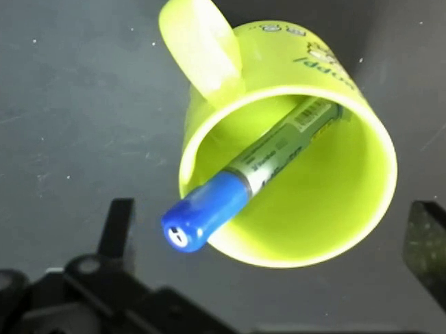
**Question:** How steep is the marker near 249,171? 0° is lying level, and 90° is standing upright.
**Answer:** 53 degrees

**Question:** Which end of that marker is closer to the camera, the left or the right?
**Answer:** left

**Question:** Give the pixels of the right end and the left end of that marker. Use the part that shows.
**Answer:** 332,98 and 169,242

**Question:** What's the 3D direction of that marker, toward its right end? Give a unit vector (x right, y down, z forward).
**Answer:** (0.59, -0.49, 0.65)

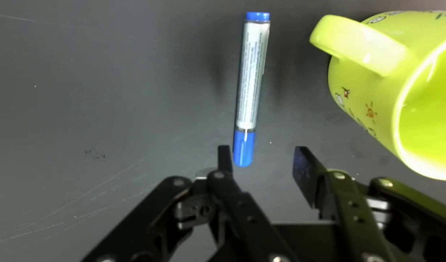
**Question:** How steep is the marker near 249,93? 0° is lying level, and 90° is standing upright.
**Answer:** 2 degrees

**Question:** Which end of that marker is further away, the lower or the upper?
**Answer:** lower

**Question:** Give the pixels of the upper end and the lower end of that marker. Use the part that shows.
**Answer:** 258,12 and 241,166

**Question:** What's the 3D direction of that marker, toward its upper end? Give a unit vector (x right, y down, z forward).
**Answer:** (0.06, -0.91, -0.40)

